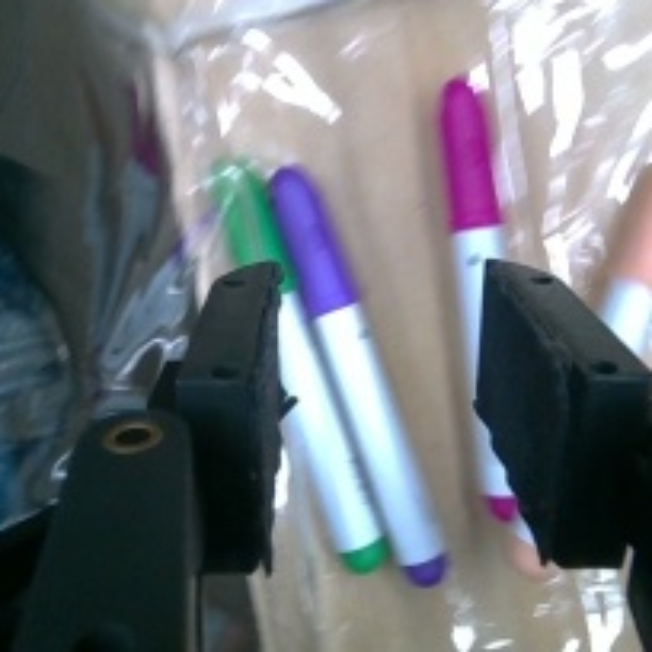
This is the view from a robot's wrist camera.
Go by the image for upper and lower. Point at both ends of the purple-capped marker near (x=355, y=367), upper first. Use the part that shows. (x=285, y=167) and (x=432, y=585)
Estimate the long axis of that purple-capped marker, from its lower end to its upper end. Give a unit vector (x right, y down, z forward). (-0.33, -0.94, -0.06)
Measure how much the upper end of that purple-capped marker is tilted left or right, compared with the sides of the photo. left by 19 degrees
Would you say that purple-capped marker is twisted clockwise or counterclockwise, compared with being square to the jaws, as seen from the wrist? counterclockwise
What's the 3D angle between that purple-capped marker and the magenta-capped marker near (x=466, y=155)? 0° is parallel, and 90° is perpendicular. 13 degrees
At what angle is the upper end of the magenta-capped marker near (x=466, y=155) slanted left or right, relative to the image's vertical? left by 8 degrees
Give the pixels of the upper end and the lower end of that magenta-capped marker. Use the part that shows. (x=456, y=80) and (x=476, y=228)
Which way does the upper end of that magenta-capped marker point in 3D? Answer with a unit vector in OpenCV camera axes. (-0.11, -0.99, 0.01)
